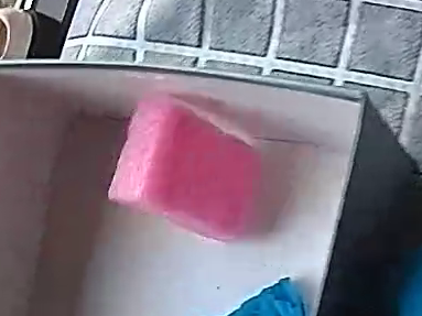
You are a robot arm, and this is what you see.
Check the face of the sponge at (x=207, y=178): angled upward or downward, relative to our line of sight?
downward

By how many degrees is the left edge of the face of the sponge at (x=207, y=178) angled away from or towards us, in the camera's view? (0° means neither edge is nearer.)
48° towards us

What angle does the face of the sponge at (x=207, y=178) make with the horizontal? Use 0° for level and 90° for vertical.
76°

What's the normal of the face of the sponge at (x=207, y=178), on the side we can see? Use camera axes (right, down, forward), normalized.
x=0.74, y=0.10, z=-0.67

